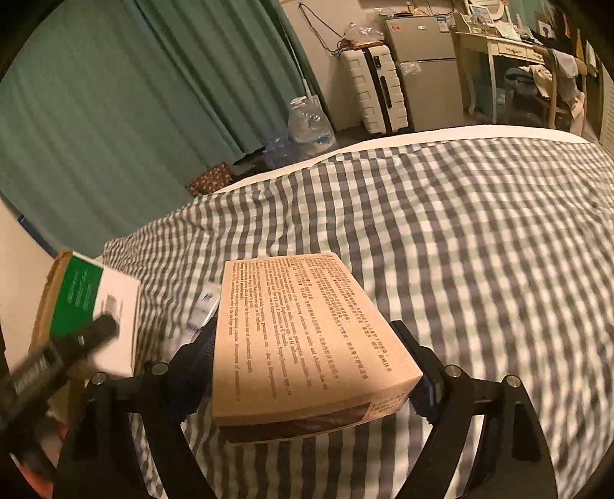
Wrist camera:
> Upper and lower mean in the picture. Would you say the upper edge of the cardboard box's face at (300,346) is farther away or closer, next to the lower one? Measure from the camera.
Farther away
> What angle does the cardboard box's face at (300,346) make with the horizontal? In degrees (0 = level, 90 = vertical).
38°
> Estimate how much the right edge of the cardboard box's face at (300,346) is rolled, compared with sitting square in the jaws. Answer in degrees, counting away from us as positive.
1
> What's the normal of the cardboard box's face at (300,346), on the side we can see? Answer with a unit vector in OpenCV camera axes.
(0.02, -0.92, -0.40)
